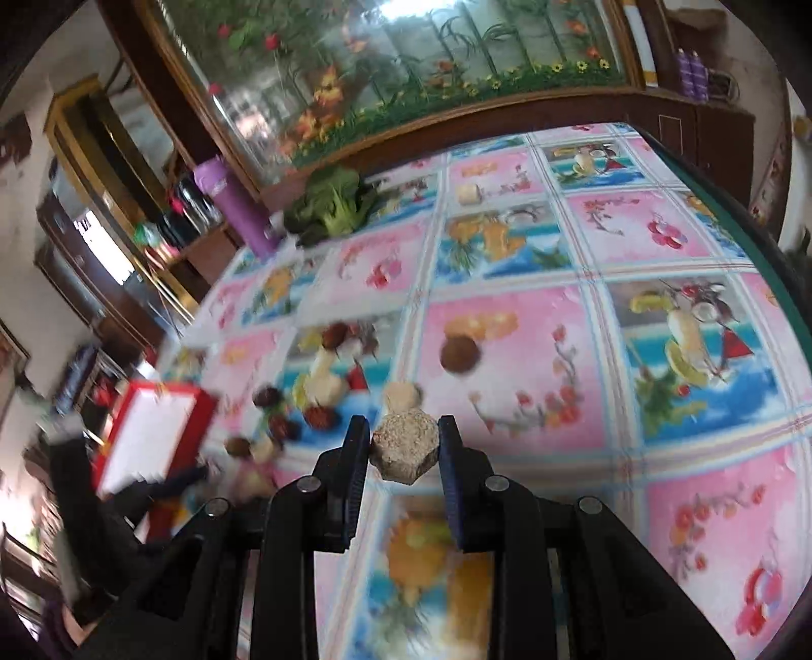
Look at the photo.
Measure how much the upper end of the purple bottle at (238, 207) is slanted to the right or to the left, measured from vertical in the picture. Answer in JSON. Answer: {"direction": "left", "degrees": 37}
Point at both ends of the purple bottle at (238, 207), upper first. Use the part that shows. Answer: (203, 161) and (274, 254)
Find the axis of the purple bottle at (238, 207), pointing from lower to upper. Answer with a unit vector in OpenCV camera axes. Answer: (-0.40, -0.63, -0.67)
